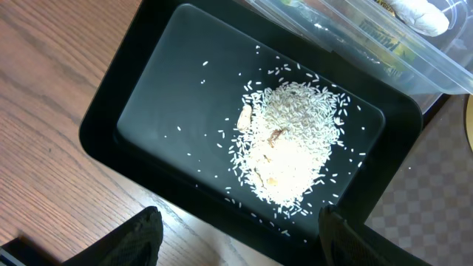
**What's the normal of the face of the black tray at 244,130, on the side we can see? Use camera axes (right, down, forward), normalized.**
x=-0.06, y=0.06, z=-1.00

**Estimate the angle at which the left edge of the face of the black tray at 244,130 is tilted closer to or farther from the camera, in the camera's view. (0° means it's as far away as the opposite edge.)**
Farther from the camera by 2 degrees.

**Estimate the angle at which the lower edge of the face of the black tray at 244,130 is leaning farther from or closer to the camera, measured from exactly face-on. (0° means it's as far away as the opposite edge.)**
Farther from the camera by 3 degrees.

